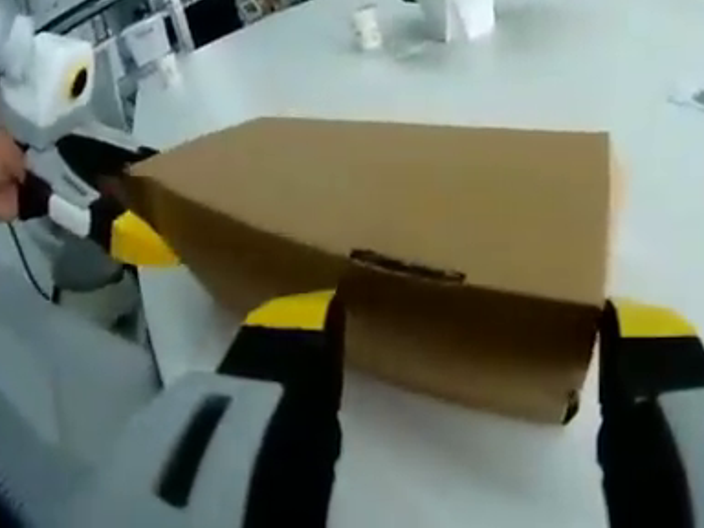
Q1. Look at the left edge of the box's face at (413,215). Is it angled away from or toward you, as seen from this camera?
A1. Away from me.

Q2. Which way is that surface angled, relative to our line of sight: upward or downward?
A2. Upward.

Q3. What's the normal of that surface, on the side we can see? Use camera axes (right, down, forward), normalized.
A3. [-0.22, -0.76, -0.62]

